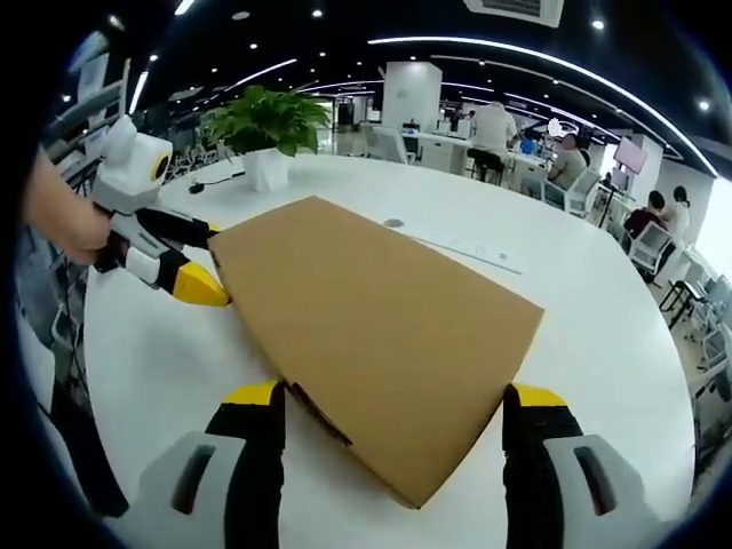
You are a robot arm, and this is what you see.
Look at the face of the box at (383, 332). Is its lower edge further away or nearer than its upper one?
Nearer
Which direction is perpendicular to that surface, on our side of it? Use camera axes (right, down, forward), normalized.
x=-0.03, y=-0.77, z=-0.64
